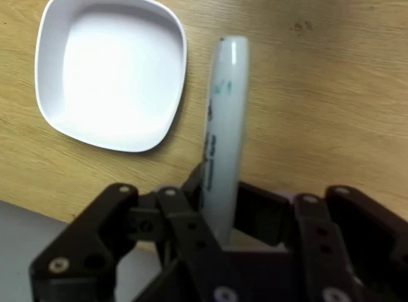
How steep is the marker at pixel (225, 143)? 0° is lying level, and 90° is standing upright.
10 degrees.
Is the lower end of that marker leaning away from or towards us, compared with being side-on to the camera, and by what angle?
7 degrees away.
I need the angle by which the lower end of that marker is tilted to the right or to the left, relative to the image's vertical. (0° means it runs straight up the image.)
6 degrees left.
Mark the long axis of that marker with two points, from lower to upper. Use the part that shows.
(214, 246) and (236, 36)
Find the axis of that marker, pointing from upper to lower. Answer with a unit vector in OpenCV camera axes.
x=-0.09, y=0.99, z=0.15
